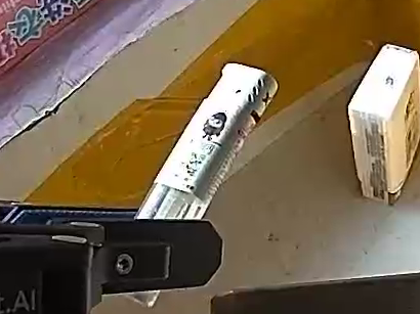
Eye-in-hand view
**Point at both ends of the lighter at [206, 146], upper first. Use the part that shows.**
[257, 64] and [158, 229]

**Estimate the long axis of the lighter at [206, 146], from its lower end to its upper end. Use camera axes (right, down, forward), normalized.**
x=0.48, y=-0.82, z=0.30

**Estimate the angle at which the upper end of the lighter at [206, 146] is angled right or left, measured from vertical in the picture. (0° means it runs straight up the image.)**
31° right.

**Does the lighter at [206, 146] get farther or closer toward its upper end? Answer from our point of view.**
Farther.

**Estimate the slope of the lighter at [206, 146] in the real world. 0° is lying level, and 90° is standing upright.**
13°.

